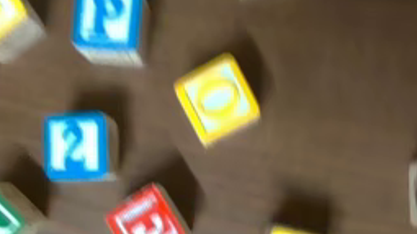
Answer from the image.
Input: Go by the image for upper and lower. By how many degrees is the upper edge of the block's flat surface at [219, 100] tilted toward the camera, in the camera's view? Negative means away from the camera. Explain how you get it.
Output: Normal (right, down, forward): x=-0.03, y=-0.10, z=-0.99
Result: -8
